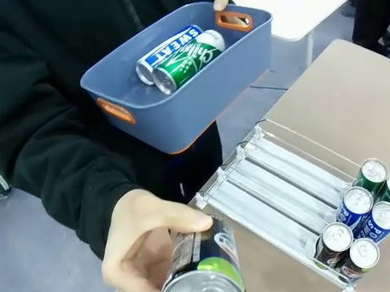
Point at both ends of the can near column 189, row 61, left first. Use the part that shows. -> column 158, row 88 and column 221, row 35
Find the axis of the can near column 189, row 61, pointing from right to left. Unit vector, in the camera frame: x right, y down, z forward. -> x=-0.64, y=0.69, z=-0.33
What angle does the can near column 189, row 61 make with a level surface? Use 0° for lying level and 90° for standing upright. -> 2°.
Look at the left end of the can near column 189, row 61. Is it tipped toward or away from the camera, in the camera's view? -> Toward.
